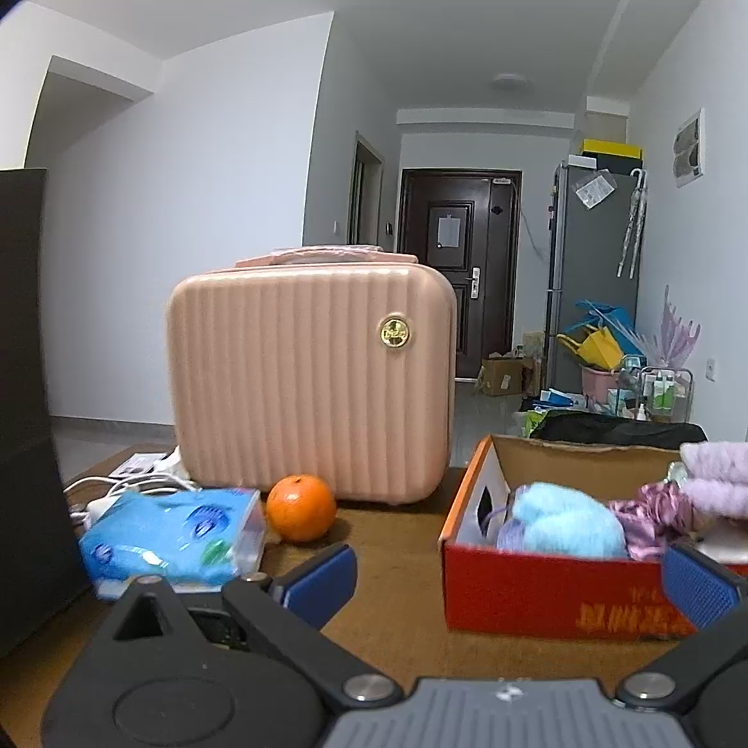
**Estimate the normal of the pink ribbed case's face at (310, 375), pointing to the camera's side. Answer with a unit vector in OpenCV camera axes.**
[-0.22, 0.18, -0.96]

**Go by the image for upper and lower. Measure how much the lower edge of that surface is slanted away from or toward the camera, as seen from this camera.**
away by 11°

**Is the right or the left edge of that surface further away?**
left

